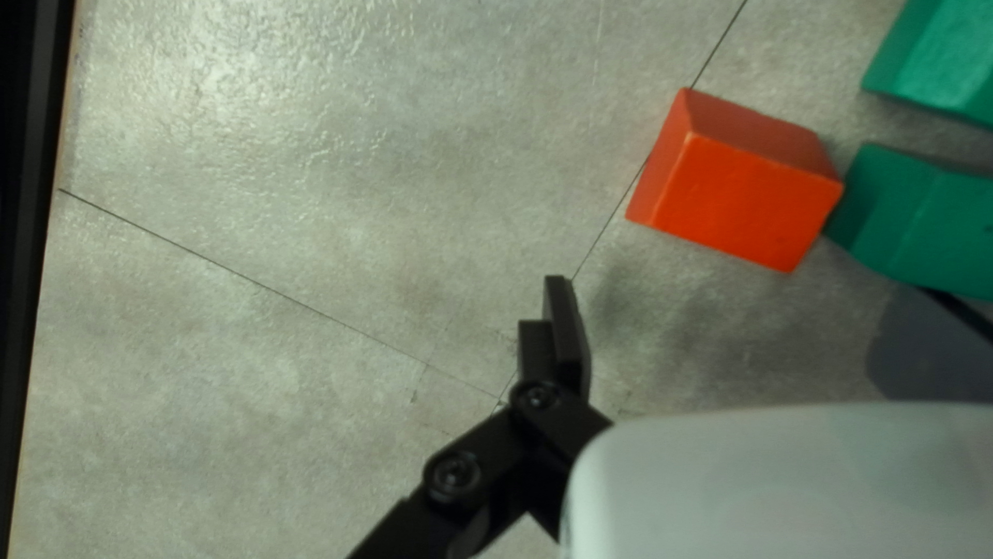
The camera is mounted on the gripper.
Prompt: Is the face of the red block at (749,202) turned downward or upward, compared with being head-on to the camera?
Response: Down

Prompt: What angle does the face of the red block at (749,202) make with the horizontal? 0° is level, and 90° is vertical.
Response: 0 deg

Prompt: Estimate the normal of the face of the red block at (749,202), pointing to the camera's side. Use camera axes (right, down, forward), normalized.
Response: (-0.12, 0.41, -0.90)

